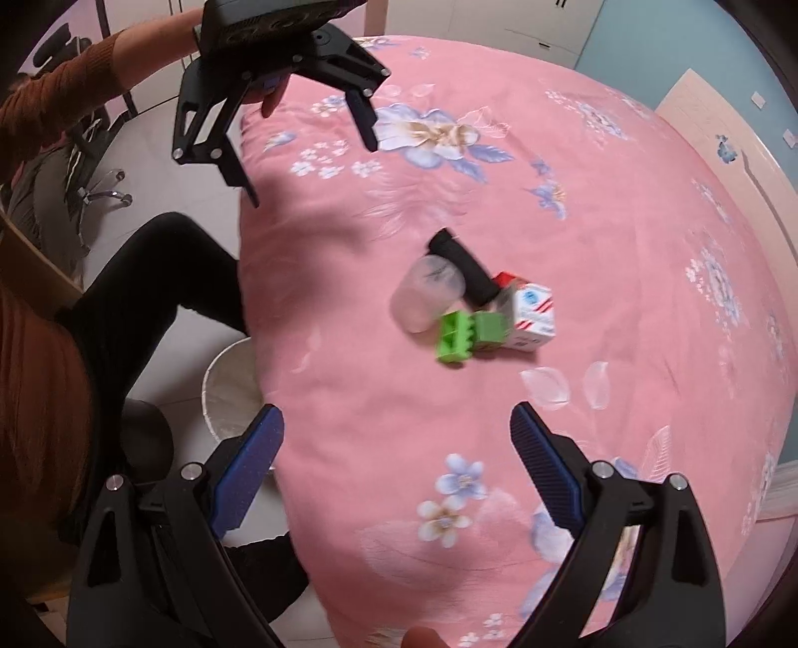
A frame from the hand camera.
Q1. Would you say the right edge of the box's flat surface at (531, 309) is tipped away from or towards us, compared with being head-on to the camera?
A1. away

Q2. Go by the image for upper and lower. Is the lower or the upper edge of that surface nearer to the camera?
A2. lower

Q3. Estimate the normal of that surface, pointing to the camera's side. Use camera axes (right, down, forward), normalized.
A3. [0.18, -0.39, -0.90]

